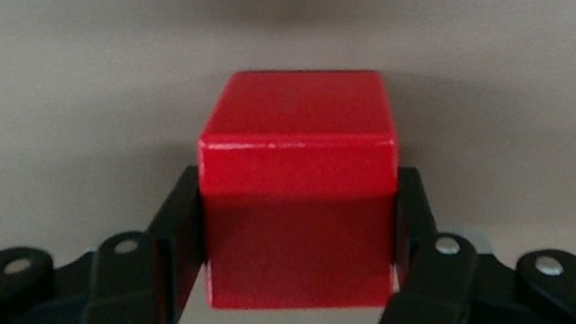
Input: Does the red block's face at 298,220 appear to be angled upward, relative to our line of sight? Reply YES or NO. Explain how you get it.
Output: Normal (right, down, forward): (-0.06, 0.45, -0.89)
Result: NO
